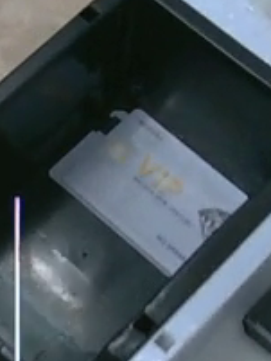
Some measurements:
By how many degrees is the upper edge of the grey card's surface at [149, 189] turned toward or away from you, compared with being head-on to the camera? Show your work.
Normal (right, down, forward): (0.10, -0.47, -0.88)
Result: 27° away

